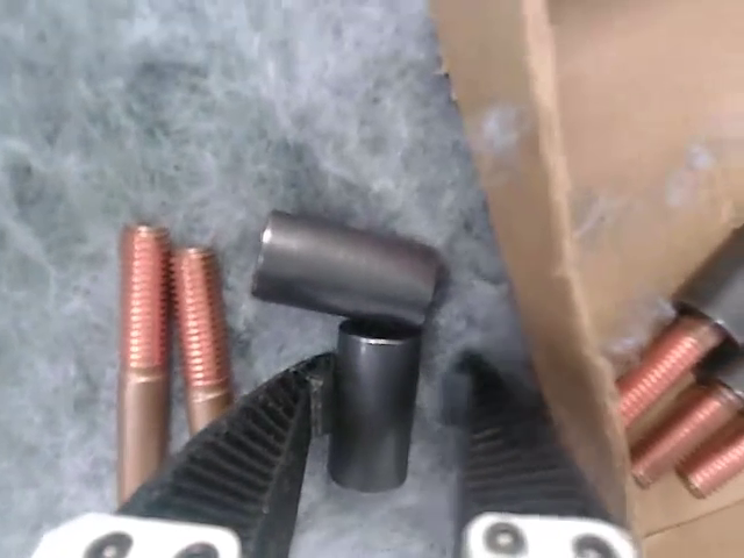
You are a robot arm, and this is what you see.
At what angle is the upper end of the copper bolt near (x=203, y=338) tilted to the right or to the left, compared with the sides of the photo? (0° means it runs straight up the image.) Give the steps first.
Ends: upper (x=195, y=248); lower (x=211, y=430)
Result: left by 5°
